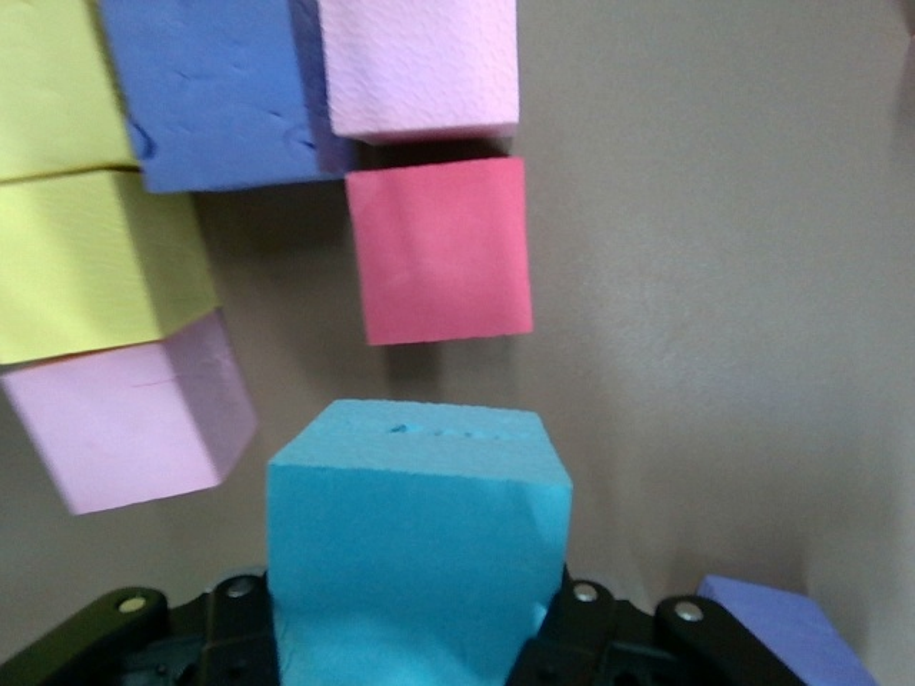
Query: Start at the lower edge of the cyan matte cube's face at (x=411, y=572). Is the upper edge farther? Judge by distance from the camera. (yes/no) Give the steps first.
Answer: Normal (right, down, forward): (-0.01, 0.14, -0.99)
Result: No
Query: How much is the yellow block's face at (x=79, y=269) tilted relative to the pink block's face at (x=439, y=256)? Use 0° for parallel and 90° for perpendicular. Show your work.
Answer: Normal (right, down, forward): (0.05, 0.26, -0.96)
Other normal: (-0.02, 0.30, -0.95)
Result: 4°
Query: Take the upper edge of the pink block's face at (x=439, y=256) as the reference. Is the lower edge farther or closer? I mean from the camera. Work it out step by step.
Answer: Normal (right, down, forward): (-0.02, 0.30, -0.95)
Result: Farther
